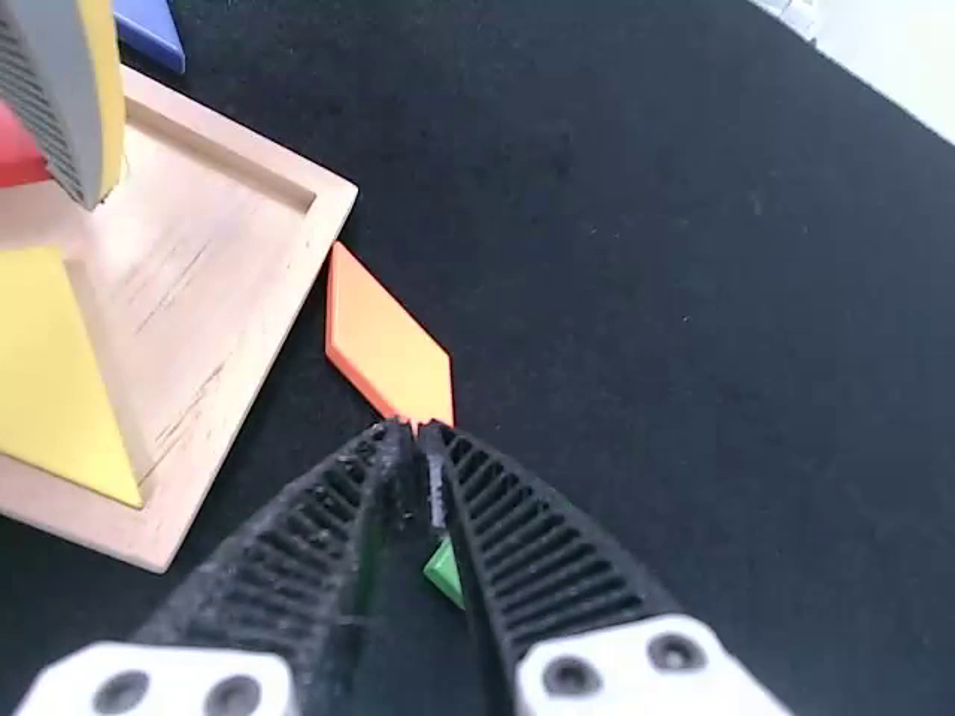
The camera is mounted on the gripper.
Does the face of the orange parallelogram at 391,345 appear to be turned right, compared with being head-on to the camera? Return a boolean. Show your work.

Normal (right, down, forward): [0.52, -0.47, -0.71]
Result: true

